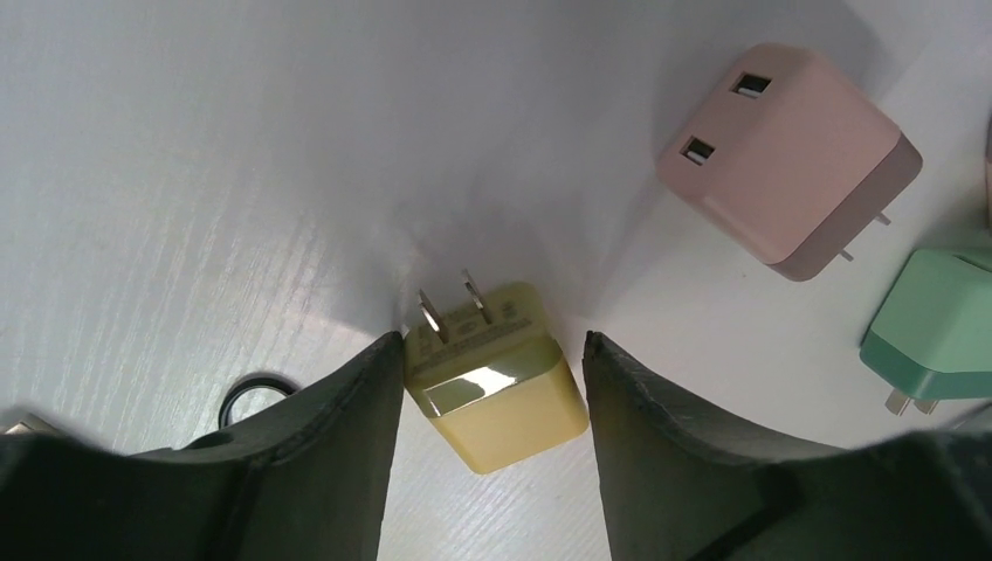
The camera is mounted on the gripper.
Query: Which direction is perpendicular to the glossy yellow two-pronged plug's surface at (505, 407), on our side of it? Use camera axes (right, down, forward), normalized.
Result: x=0.12, y=0.51, z=-0.85
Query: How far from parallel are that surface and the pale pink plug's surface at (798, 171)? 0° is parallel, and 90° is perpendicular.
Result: 5°.
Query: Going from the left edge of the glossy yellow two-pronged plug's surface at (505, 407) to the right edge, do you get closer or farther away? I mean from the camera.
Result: Farther away.
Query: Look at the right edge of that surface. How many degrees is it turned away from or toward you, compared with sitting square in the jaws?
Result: 7° away from me.
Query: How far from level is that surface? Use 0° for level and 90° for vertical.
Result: 2°.
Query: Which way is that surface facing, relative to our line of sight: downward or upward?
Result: Downward.
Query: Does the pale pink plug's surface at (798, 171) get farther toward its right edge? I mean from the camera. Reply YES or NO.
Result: YES
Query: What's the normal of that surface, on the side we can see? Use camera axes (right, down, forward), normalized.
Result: x=0.07, y=0.46, z=-0.89
